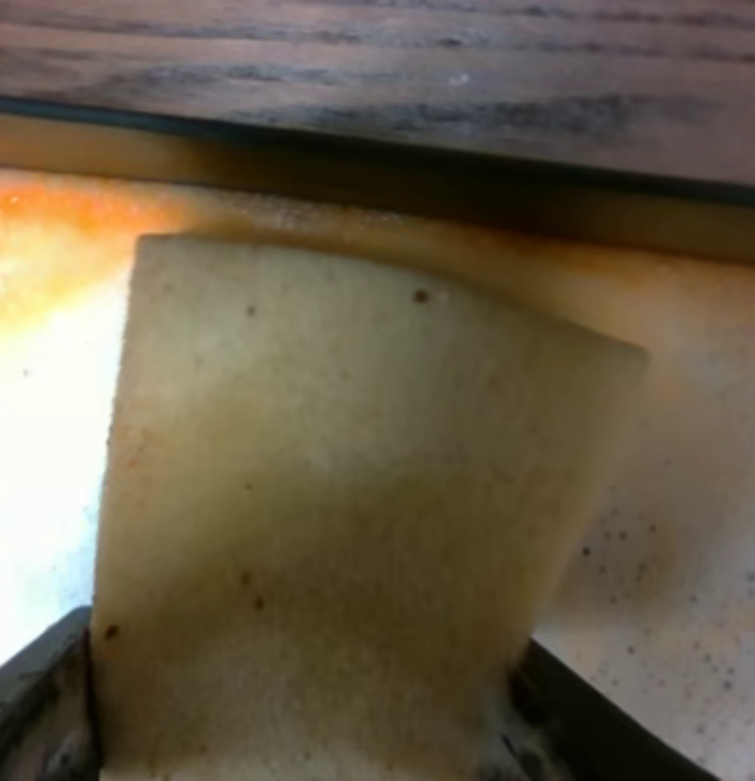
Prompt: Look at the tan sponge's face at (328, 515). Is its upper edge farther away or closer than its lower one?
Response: closer

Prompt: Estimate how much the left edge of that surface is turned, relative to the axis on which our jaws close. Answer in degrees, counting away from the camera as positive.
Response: 4

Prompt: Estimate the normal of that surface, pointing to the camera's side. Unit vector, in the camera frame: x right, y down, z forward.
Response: [0.06, 0.16, -0.99]

